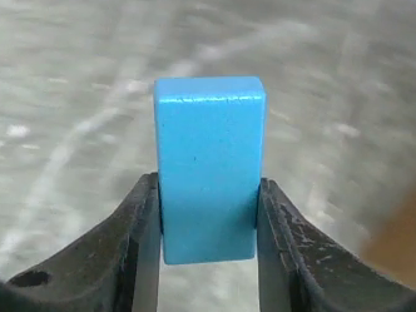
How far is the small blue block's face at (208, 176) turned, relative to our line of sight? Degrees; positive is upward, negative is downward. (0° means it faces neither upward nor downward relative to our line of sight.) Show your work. Normal (right, down, forward): (0.07, 0.50, -0.86)
Result: -32
